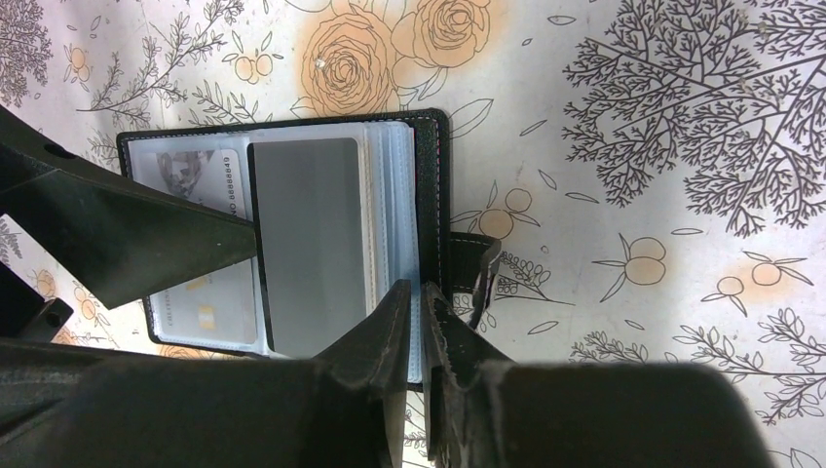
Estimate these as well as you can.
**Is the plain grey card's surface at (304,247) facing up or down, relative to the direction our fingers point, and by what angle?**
42 deg up.

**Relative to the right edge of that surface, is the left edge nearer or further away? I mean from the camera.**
Further away.

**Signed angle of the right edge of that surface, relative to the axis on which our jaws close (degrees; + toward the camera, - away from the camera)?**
19

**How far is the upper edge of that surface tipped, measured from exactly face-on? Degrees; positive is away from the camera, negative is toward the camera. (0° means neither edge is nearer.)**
-11

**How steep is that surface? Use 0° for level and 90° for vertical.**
3 deg.

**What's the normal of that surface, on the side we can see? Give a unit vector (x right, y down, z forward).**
(-0.34, 0.13, -0.93)

